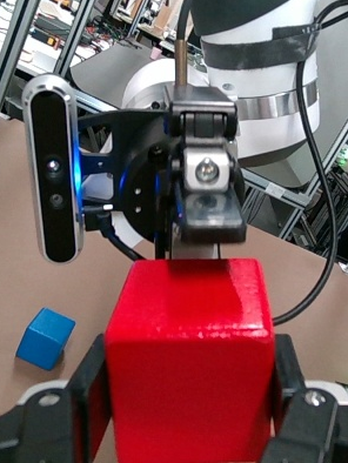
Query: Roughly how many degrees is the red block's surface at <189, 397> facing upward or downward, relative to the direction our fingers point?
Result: 7° down
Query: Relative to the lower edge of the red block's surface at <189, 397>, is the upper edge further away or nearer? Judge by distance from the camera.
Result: Nearer
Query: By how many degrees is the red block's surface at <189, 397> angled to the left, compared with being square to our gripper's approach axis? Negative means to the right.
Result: -4
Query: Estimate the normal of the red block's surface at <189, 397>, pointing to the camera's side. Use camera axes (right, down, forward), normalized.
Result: x=-0.03, y=0.30, z=-0.95
